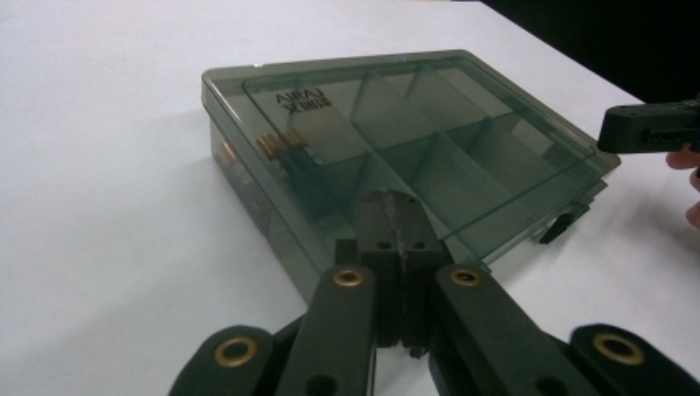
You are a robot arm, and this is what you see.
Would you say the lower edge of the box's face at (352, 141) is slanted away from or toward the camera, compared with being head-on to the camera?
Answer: toward
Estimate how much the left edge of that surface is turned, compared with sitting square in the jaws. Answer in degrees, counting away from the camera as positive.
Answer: -17
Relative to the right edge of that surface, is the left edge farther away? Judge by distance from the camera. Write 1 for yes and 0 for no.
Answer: 0
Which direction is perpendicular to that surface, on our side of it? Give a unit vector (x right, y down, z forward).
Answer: x=0.30, y=-0.65, z=-0.69
